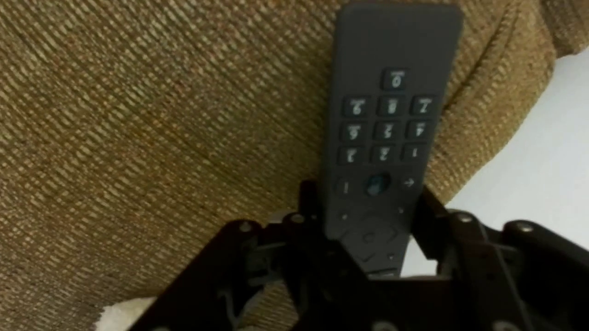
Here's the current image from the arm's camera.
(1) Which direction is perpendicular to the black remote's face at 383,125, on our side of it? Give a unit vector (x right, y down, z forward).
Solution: (0.12, 0.41, -0.90)
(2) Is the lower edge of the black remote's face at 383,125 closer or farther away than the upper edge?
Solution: farther away
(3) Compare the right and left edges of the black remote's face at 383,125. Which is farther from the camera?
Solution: the right edge
